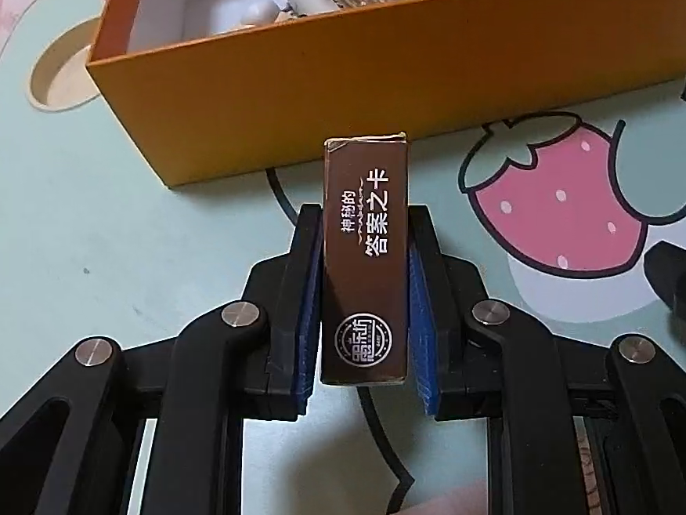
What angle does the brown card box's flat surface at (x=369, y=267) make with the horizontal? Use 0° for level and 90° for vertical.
26 degrees
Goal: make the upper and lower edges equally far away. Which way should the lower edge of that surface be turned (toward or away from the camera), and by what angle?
turn it 3 degrees toward the camera
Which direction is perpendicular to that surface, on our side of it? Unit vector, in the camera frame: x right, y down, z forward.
[-0.02, 0.03, -1.00]
